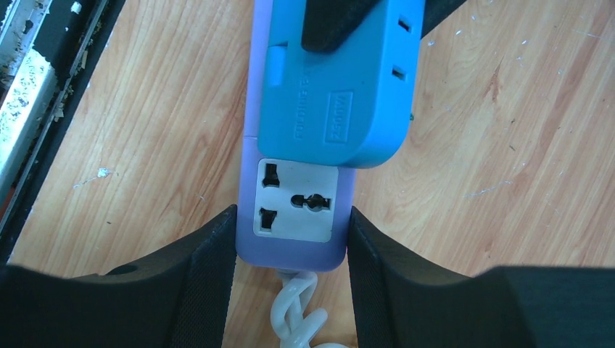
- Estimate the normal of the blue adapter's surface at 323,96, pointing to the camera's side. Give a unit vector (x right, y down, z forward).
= (-0.73, -0.02, -0.68)
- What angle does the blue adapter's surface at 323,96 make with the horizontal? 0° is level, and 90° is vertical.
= 66 deg.
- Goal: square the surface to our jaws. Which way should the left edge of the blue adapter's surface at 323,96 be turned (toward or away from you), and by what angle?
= Turn it 47 deg toward me.
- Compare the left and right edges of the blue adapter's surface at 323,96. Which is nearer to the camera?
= Right.
